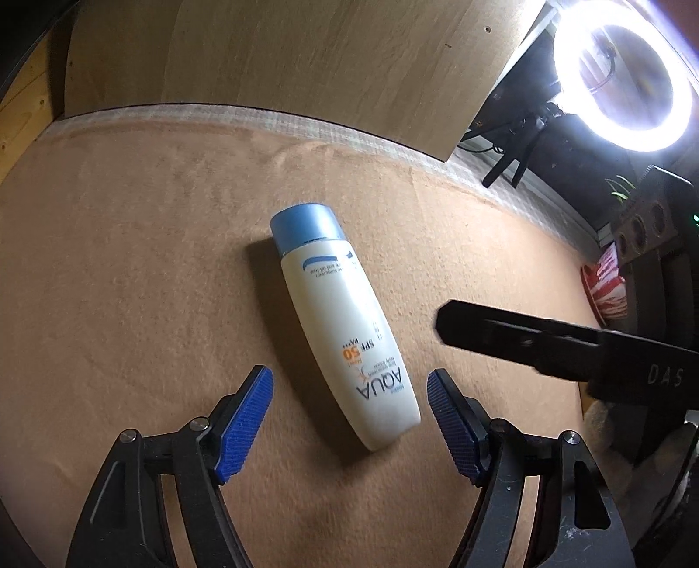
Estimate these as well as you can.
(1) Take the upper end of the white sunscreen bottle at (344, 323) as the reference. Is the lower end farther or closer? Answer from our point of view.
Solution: closer
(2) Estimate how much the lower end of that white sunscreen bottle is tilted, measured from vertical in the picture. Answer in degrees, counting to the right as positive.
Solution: 24
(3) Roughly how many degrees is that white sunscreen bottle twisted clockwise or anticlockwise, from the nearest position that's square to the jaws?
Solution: anticlockwise by 27 degrees
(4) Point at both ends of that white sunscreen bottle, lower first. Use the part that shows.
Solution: (397, 440) and (293, 205)
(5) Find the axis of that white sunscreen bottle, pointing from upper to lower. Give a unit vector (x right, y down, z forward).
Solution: (0.40, 0.88, -0.24)
